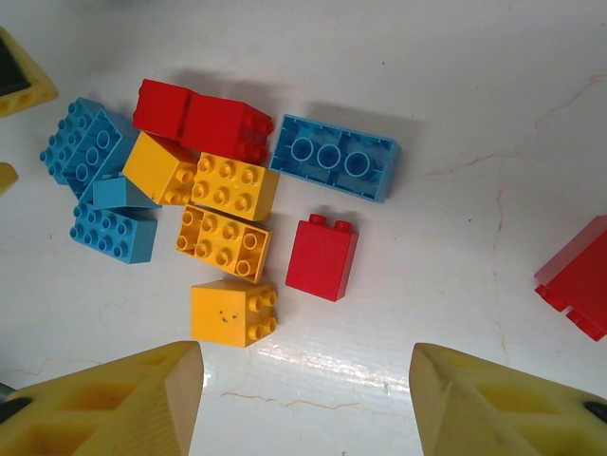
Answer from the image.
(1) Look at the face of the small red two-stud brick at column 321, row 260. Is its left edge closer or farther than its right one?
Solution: farther
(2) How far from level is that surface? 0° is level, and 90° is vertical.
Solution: 0 degrees
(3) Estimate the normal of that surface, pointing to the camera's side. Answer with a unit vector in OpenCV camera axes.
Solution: [-0.41, 0.00, -0.91]
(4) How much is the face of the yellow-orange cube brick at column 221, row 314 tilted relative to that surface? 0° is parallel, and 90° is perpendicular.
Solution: 1 degree
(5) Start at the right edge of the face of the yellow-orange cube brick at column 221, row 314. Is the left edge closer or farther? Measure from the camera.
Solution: farther
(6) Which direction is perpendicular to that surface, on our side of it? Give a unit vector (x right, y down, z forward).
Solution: [-0.40, 0.00, -0.92]
